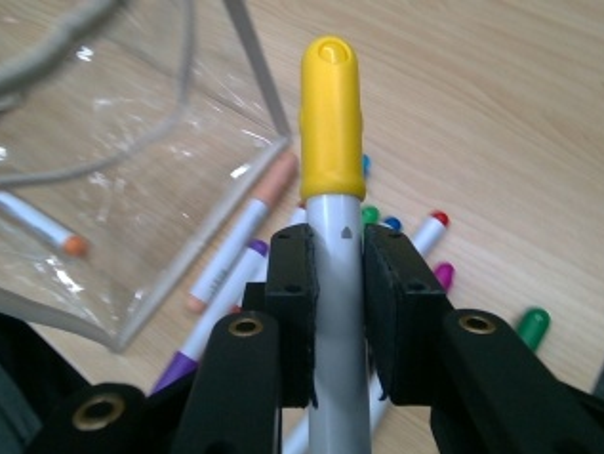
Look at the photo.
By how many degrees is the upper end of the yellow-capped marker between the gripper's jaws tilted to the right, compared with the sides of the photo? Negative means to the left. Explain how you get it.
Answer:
Ends: upper x=326, y=36; lower x=334, y=200
Result: -3
